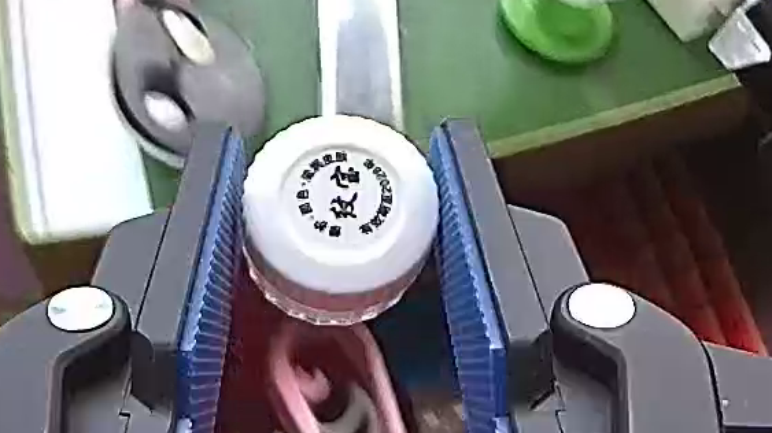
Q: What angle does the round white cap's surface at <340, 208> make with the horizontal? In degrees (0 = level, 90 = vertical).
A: 8 degrees
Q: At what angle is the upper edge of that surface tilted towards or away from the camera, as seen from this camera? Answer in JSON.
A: {"direction": "away", "degrees": 19}
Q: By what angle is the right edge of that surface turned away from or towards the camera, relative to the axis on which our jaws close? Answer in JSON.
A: {"direction": "away", "degrees": 1}
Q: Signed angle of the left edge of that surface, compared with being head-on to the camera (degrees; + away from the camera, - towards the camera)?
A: -2
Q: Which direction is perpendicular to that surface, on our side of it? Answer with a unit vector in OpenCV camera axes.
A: x=0.09, y=-0.31, z=-0.95
